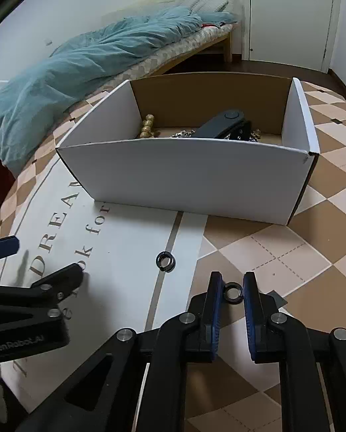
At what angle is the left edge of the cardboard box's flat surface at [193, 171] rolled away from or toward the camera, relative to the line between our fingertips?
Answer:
9° away.
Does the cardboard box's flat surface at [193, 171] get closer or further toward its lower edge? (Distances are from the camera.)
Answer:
Further.
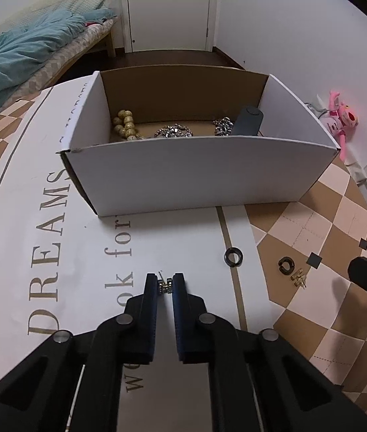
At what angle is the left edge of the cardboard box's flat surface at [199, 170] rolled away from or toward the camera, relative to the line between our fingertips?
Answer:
6° toward.
